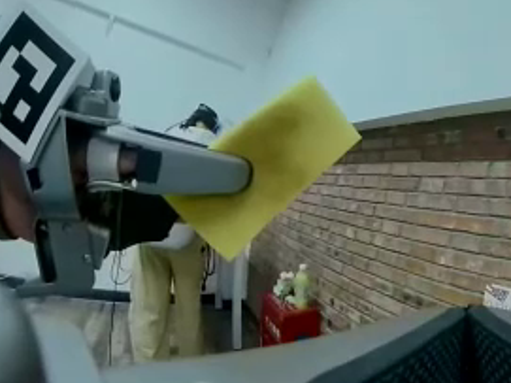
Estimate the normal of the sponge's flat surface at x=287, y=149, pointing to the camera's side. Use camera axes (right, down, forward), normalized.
[-0.05, -0.06, -1.00]
